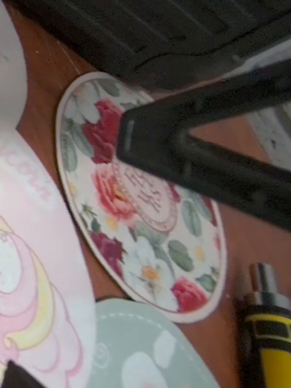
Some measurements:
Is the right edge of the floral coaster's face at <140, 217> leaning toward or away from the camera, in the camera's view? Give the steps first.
Normal (right, down, forward): (0.85, -0.28, -0.45)
Result: Away from the camera

